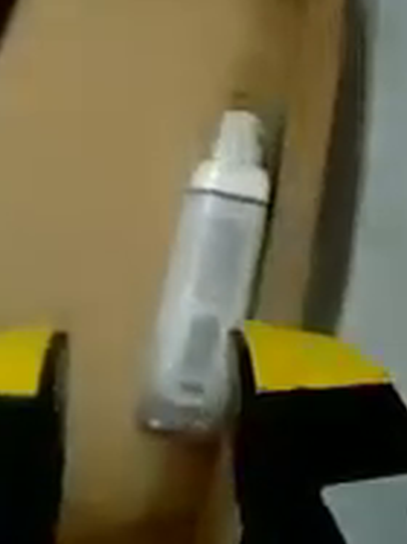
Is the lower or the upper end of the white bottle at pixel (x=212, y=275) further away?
Upper
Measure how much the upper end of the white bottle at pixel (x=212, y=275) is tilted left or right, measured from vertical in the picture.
14 degrees right
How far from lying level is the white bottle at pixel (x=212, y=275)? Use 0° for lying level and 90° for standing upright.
1 degree
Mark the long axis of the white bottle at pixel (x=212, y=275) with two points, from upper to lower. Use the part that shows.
(x=250, y=112) and (x=169, y=434)
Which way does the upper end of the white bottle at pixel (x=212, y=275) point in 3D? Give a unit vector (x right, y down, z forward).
(0.23, -0.95, 0.21)
